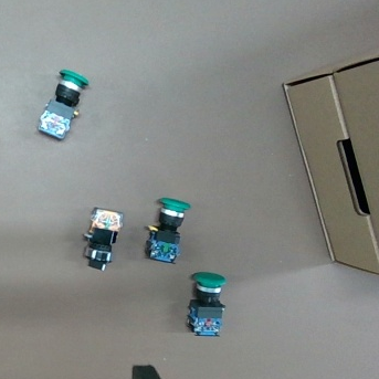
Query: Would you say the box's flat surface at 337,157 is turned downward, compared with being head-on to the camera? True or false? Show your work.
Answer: Normal (right, down, forward): x=-0.89, y=0.32, z=-0.32
Result: true
